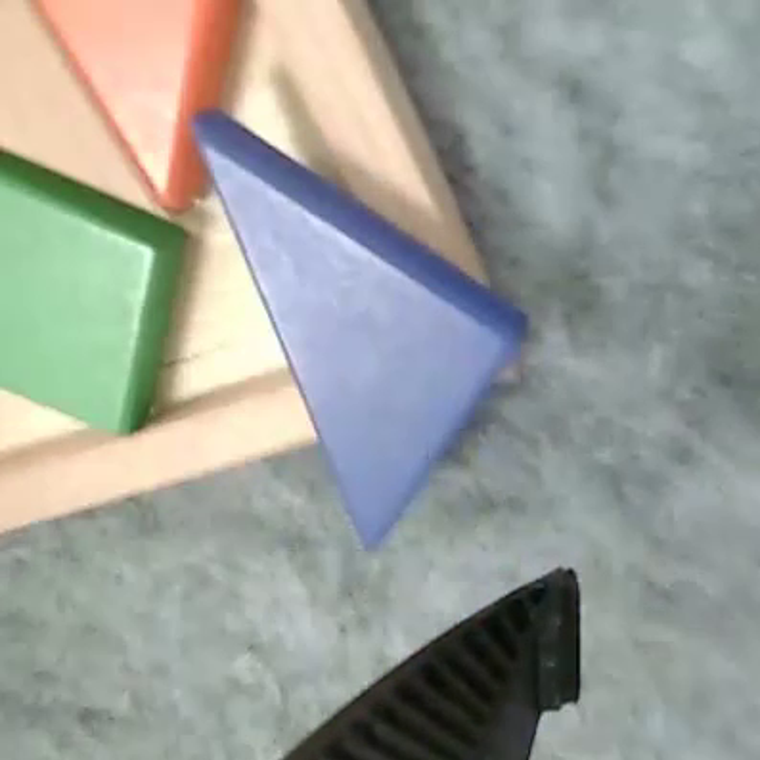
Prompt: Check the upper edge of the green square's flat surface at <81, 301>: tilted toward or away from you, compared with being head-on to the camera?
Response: toward

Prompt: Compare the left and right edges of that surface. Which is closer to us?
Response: right

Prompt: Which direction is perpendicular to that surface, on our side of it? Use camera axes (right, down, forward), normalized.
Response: [-0.31, 0.43, -0.85]

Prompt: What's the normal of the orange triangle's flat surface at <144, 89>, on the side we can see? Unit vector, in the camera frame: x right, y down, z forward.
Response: [-0.28, 0.44, -0.85]

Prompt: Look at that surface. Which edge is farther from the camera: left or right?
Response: left

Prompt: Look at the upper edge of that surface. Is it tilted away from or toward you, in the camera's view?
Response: toward

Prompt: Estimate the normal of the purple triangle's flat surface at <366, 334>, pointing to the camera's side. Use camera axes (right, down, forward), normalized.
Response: [-0.44, 0.41, -0.80]

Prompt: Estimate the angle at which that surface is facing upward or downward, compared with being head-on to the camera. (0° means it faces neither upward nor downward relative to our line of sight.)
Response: 24 deg down

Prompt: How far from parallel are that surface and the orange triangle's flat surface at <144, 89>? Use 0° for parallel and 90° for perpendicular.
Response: 10 deg

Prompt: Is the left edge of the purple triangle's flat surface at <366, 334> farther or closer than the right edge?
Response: farther

